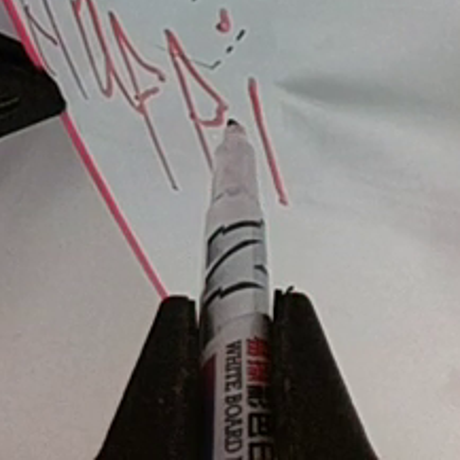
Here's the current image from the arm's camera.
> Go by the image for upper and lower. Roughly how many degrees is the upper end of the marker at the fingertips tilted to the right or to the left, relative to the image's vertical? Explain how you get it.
Ends: upper (235, 121); lower (236, 459)
Result: 0°
